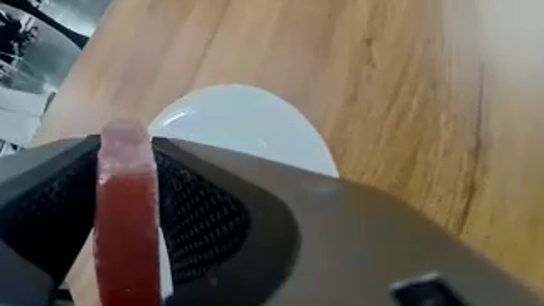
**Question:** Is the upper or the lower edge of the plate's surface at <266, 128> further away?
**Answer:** upper

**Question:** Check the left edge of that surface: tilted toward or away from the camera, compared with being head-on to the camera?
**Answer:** away

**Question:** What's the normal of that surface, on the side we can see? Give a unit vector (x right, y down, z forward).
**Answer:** (-0.47, -0.10, -0.88)

